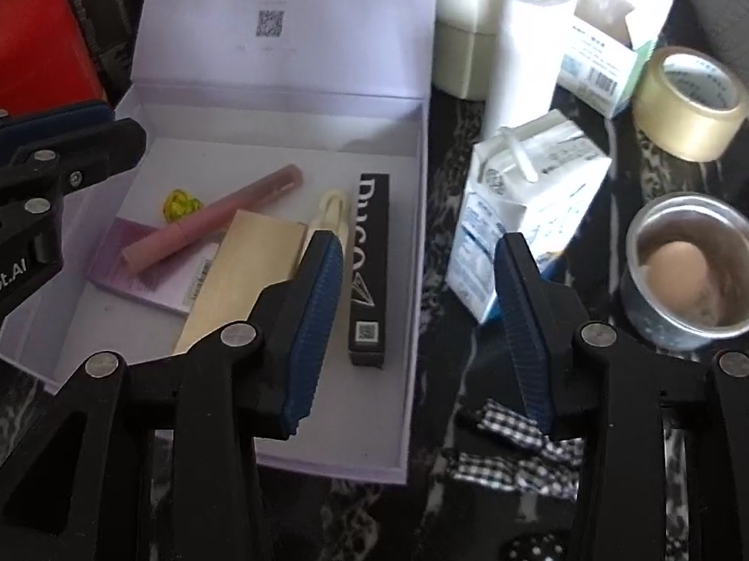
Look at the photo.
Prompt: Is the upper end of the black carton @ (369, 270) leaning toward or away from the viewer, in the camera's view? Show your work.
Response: Ends: upper (375, 172); lower (364, 367)
Axis, lower to upper (right, down, forward): x=0.05, y=-0.89, z=0.46
Result: Away.

